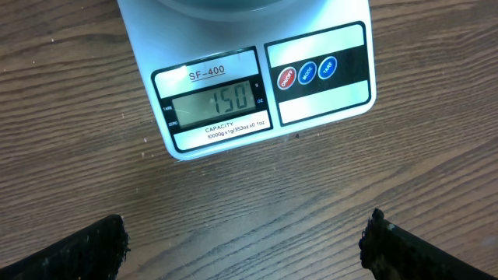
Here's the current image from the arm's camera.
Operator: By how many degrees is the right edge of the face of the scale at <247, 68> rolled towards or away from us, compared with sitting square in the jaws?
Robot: Away from us by 7°.
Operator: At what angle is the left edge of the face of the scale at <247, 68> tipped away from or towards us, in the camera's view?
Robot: Towards us by 7°.
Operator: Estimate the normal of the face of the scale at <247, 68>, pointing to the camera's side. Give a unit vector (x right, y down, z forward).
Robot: (0.12, 0.27, -0.95)
